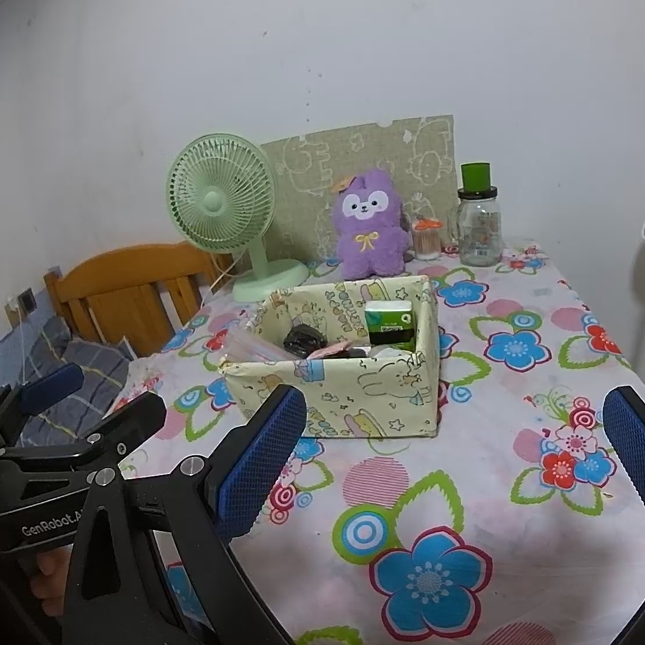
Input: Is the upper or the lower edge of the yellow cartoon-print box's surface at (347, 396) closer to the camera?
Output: The upper edge
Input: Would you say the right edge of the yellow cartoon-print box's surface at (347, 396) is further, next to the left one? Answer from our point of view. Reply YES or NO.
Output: NO
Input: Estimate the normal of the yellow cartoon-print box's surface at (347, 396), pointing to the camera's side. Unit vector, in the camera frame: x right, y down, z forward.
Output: x=-0.25, y=0.54, z=-0.81
